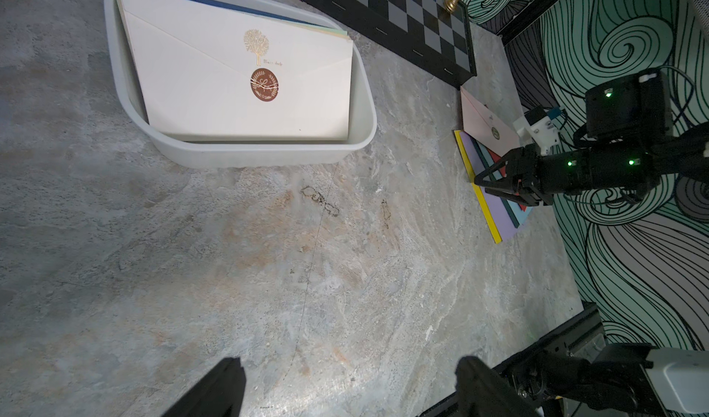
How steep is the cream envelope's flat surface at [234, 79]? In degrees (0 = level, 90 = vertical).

35°

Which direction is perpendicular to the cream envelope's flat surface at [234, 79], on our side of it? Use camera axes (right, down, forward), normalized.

[0.51, 0.33, -0.79]

